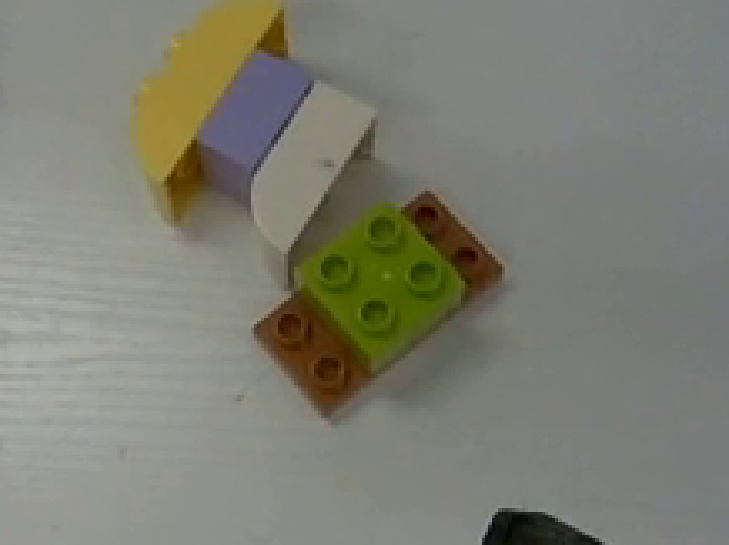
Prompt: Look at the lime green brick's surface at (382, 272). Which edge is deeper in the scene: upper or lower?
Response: The upper edge

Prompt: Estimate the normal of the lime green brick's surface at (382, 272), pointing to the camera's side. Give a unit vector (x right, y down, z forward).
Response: x=0.02, y=-0.29, z=-0.96

